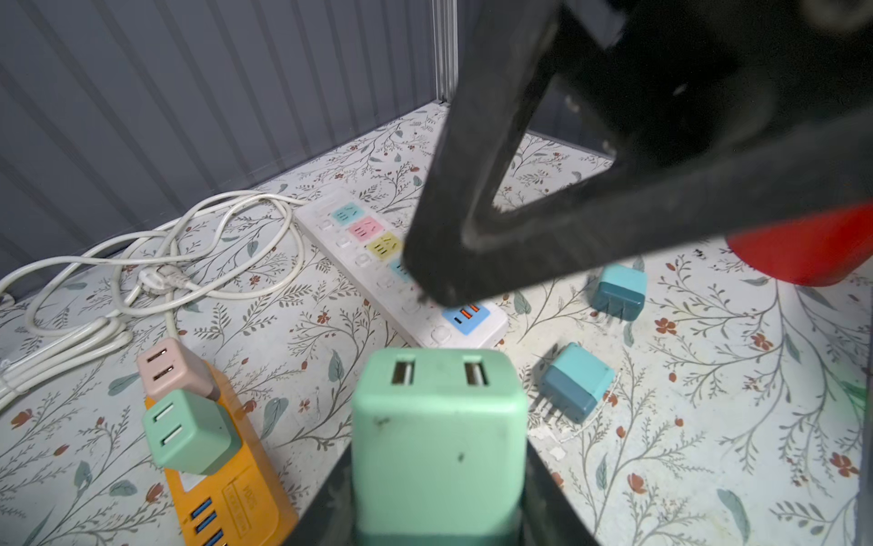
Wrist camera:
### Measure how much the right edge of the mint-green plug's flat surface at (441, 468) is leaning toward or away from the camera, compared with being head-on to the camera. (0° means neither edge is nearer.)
1 deg away

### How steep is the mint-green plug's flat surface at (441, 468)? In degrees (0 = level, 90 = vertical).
47 deg

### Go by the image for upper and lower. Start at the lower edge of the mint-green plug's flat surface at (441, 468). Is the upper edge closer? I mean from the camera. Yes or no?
Yes

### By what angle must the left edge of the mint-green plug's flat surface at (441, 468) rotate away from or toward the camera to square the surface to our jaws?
Turn it 1 deg toward the camera

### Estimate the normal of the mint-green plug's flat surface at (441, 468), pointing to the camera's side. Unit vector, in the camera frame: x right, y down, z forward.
x=0.00, y=0.08, z=-1.00

